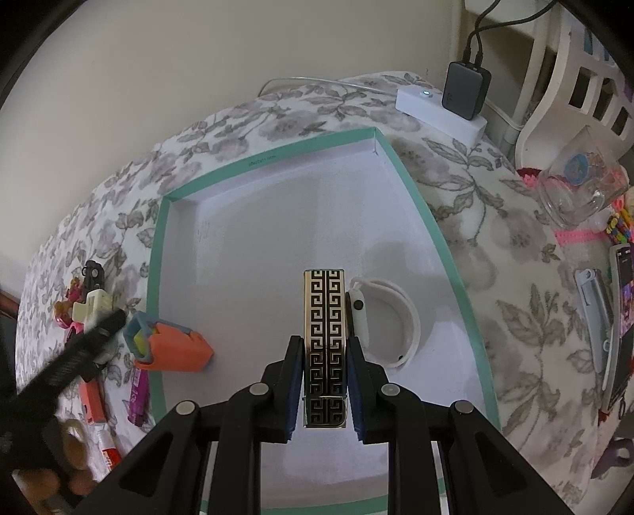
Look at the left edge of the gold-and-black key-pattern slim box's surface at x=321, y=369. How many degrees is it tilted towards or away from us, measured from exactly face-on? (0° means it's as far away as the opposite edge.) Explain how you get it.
Normal (right, down, forward): x=-0.05, y=-0.34, z=-0.94
Result: 2 degrees away from us
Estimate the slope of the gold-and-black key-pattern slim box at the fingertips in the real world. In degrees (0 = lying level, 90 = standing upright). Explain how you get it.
Ends: upper x=324, y=268; lower x=325, y=428
Axis, lower to upper (right, down, forward): x=0.00, y=-0.94, z=0.35
Up: x=-0.15, y=-0.44, z=-0.89
Result: 6 degrees
